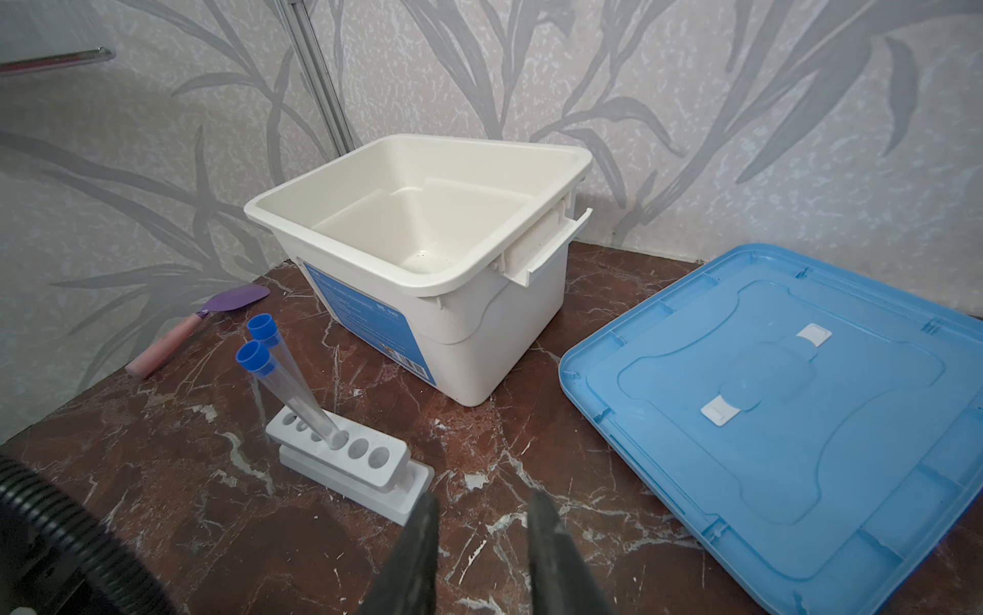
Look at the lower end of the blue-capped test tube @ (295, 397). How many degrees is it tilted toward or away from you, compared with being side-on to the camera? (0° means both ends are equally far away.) 43° away from me
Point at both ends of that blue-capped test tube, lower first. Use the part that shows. (342, 445) and (244, 345)
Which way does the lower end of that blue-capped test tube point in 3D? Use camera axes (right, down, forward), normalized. [0.15, 0.69, 0.70]
